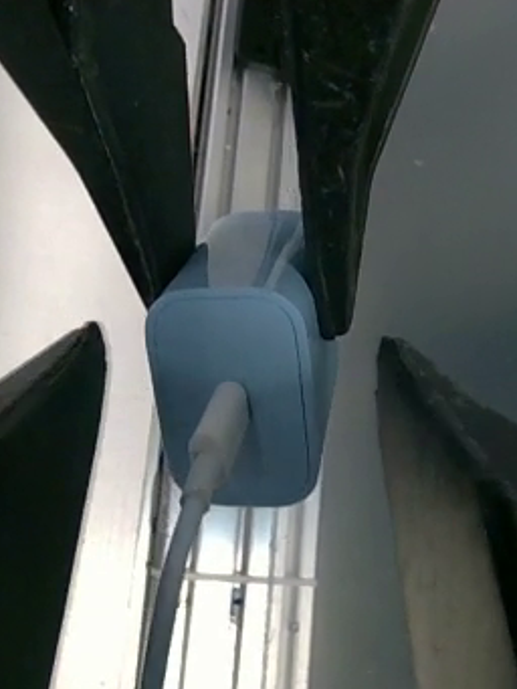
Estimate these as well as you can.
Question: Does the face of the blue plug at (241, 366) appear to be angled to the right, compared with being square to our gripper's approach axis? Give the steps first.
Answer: Normal (right, down, forward): [-0.15, 0.41, -0.90]
Fingers: [0.02, -0.84, 0.55]
Result: no

